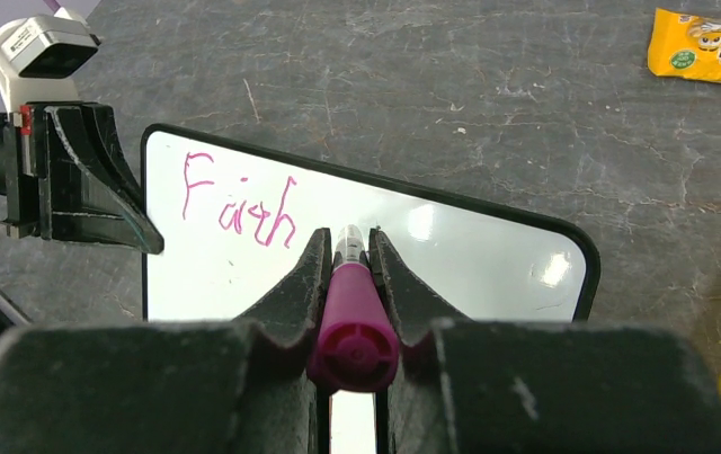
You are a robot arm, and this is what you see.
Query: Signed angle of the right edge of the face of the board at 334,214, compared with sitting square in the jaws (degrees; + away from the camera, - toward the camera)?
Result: -29
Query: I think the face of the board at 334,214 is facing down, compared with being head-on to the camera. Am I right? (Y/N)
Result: Y
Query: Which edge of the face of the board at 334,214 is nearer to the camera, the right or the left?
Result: Right
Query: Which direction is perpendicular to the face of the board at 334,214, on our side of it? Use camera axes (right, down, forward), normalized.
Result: (-0.48, 0.24, -0.85)
